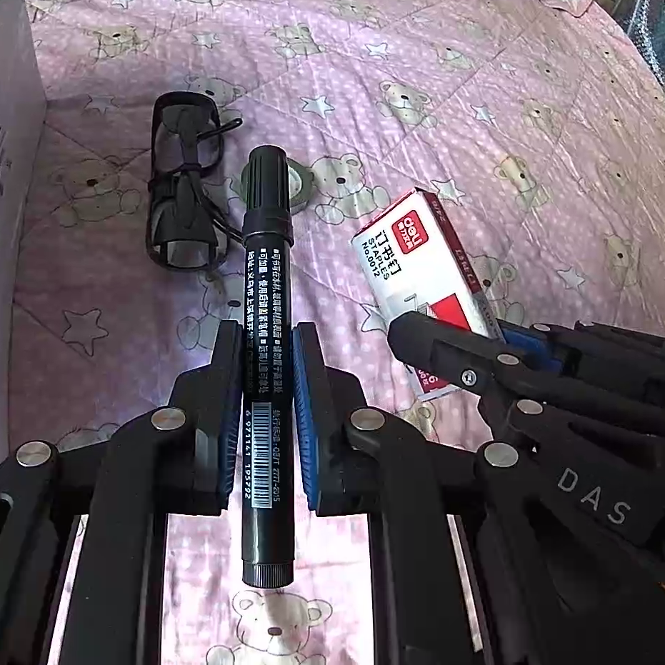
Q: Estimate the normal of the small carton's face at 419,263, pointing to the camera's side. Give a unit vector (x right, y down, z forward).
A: [-0.63, 0.21, -0.75]
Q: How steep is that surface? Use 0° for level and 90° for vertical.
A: 63 deg.
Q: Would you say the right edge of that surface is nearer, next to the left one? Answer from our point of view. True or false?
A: True.
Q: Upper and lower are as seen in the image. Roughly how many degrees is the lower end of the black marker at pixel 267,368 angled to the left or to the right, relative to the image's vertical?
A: 0 deg.
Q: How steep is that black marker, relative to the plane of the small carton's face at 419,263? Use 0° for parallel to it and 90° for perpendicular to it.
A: 20 deg.
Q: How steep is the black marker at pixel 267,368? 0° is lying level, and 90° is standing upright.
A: 6 deg.
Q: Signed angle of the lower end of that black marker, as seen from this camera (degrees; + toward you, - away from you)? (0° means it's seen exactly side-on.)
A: 11
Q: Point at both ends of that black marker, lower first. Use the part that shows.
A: 266,587 and 268,146
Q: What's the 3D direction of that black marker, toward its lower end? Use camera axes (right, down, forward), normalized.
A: [0.05, 0.97, -0.22]
